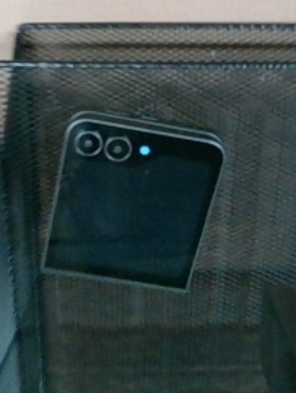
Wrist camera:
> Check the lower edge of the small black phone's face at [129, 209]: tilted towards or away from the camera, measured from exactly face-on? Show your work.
Normal (right, down, forward): x=0.05, y=0.51, z=-0.86
Result: Away
